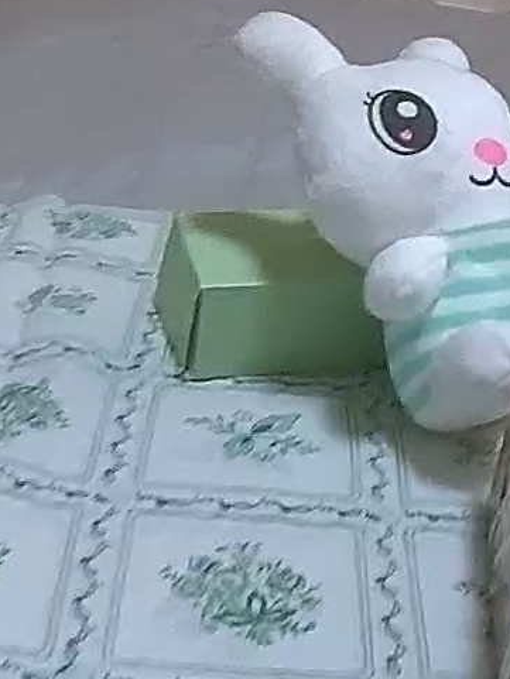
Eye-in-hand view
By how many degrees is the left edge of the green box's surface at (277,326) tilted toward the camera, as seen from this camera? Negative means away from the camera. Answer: 7
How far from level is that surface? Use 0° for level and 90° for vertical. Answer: 85 deg
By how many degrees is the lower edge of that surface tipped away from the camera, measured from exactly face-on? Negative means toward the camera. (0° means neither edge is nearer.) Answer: 25
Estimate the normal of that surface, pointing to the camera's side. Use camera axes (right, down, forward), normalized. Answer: [0.09, 0.44, -0.90]
